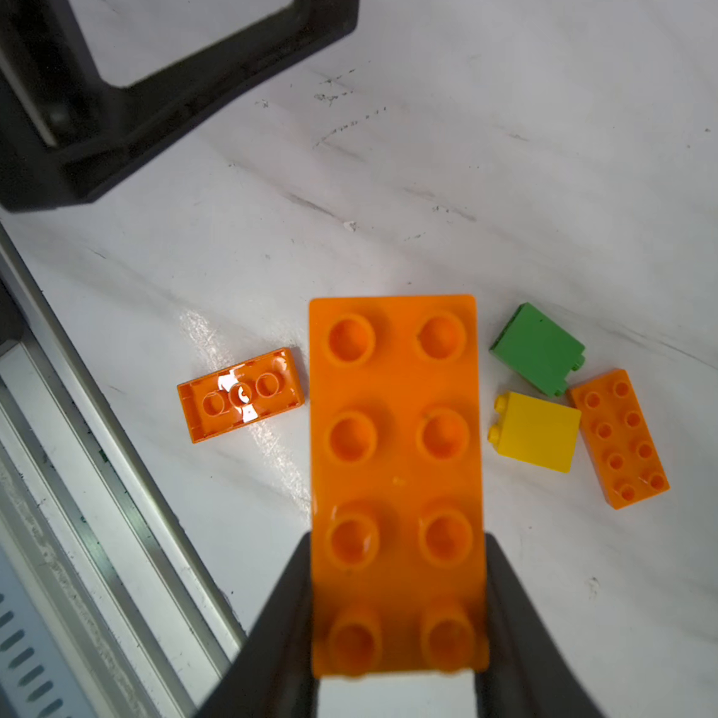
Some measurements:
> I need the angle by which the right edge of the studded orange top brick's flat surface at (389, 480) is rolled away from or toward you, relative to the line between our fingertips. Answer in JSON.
{"direction": "away", "degrees": 1}
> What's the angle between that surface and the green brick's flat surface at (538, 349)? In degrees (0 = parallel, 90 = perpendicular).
6°
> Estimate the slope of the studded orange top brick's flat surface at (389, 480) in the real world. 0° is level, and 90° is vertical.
5°
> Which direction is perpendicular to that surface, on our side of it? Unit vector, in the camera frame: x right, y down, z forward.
x=-0.08, y=-0.06, z=-1.00
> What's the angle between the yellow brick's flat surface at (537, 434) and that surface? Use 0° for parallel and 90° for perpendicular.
6°
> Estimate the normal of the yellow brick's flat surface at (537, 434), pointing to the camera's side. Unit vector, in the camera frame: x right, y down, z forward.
x=-0.11, y=0.05, z=-0.99
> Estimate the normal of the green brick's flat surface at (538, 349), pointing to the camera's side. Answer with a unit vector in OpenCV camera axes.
x=-0.14, y=0.03, z=-0.99
